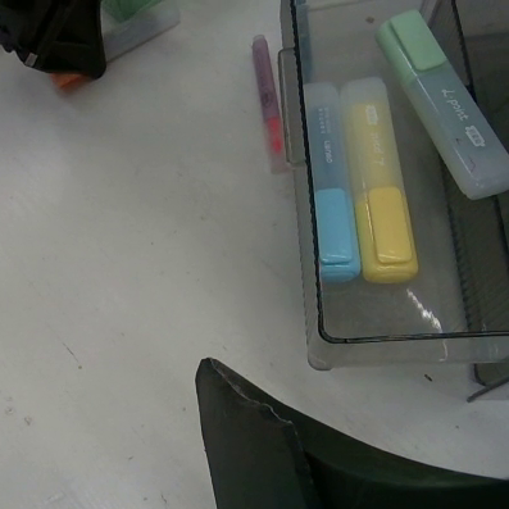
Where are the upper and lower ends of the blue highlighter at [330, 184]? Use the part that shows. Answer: [319, 80] and [340, 282]
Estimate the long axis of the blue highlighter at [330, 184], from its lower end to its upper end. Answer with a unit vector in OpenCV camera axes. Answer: x=-0.04, y=-0.88, z=0.47
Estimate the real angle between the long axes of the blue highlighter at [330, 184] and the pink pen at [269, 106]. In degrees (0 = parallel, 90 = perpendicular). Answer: 6 degrees
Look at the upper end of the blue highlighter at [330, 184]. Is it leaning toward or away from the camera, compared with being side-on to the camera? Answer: away
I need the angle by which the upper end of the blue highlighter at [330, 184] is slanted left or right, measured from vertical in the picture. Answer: left by 6 degrees
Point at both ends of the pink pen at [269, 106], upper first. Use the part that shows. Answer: [258, 35] and [280, 172]
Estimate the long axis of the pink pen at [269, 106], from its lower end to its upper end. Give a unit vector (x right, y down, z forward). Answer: x=-0.13, y=-0.91, z=0.40
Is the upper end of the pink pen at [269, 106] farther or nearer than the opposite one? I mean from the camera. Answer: farther
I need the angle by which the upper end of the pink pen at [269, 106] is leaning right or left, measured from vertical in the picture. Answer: left by 9 degrees
